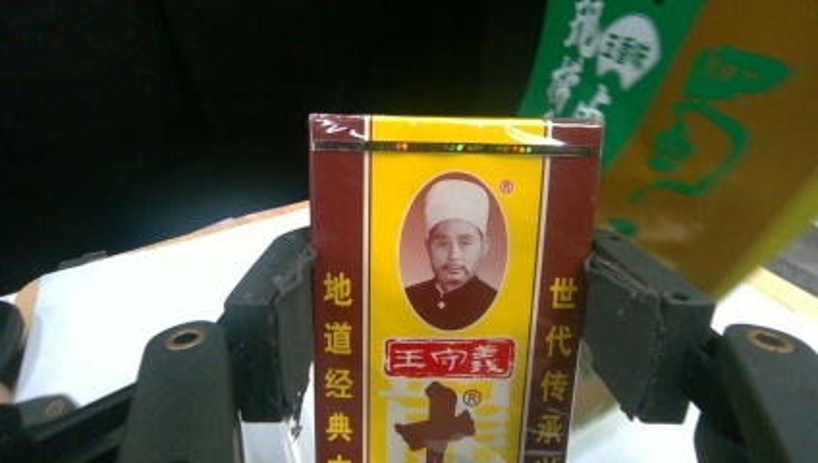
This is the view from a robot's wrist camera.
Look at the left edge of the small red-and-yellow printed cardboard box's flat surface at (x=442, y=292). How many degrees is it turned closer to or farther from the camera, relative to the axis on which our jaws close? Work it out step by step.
Normal (right, down, forward): x=0.01, y=0.17, z=-0.99
Line between the fingertips: x=1.00, y=0.01, z=0.01
Result: 0°
